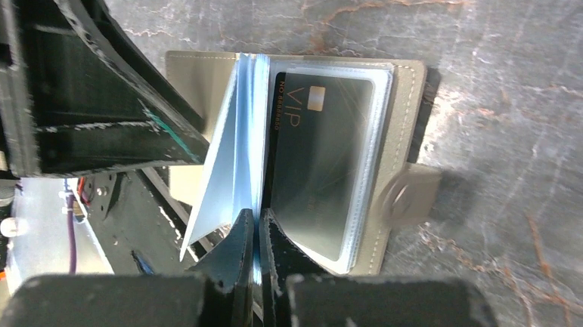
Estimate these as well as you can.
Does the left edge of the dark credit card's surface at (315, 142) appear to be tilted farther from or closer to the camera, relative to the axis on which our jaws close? farther
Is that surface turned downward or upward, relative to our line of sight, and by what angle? 2° down
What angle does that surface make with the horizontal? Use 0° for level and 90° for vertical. 7°
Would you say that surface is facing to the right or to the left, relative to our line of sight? left
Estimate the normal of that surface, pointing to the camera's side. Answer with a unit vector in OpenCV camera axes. [-0.55, 0.08, -0.83]
